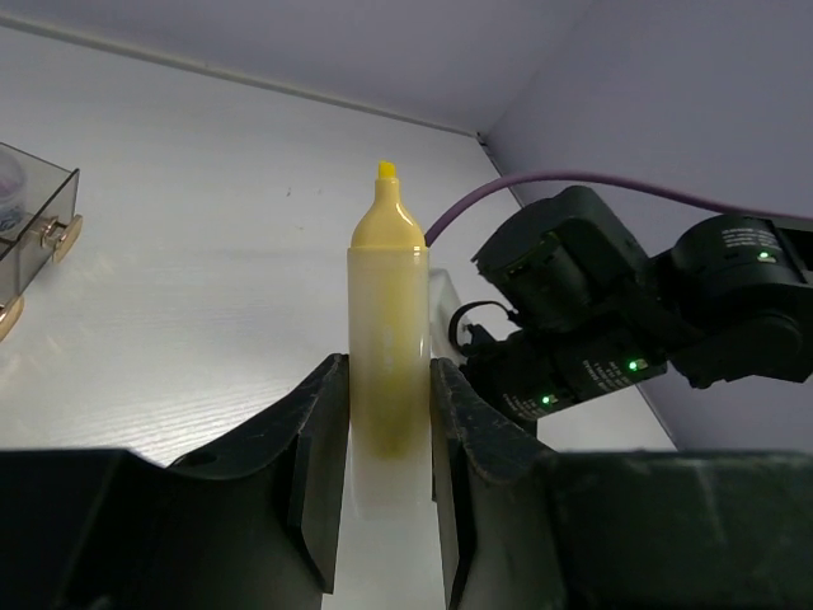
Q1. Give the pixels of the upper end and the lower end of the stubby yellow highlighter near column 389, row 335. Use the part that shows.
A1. column 389, row 162 and column 389, row 515

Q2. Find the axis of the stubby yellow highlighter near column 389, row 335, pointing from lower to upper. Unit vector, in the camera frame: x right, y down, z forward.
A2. (0.00, -1.00, -0.07)

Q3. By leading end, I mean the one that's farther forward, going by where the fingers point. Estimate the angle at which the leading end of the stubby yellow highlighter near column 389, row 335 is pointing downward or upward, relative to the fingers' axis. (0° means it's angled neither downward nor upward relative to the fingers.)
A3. 44 deg upward.

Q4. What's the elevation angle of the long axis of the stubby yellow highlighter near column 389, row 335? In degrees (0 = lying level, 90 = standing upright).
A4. 37 deg.

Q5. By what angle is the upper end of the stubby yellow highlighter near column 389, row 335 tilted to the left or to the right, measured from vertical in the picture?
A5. 0 deg.

